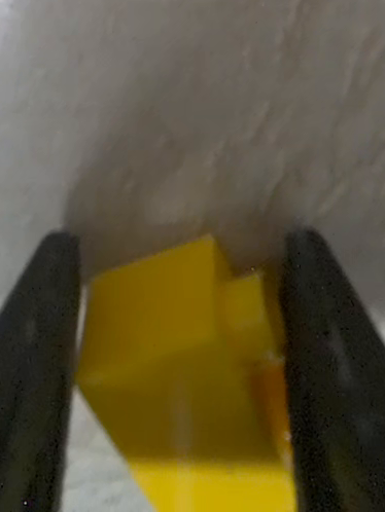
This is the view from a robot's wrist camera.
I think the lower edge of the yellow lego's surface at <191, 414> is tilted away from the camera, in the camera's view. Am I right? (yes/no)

Yes.

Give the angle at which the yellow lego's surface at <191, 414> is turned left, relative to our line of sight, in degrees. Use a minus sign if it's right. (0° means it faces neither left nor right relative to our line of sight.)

2

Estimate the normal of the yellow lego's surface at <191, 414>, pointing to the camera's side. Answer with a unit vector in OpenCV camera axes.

(-0.02, 0.71, -0.71)

